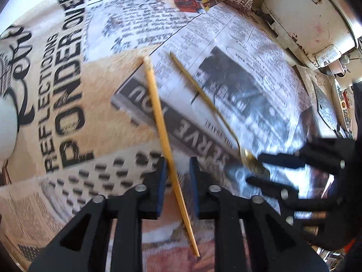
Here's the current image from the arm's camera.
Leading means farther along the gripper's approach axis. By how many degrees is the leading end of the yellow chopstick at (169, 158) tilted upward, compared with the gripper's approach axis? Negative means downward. 67
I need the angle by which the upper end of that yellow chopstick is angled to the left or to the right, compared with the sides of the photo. 14 degrees left
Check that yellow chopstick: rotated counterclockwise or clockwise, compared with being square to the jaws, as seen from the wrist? CCW
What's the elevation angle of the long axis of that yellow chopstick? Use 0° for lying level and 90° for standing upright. 1 degree
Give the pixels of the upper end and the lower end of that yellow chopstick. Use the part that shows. (146, 55) and (198, 257)
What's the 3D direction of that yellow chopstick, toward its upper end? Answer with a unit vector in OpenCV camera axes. (-0.25, -0.97, 0.05)
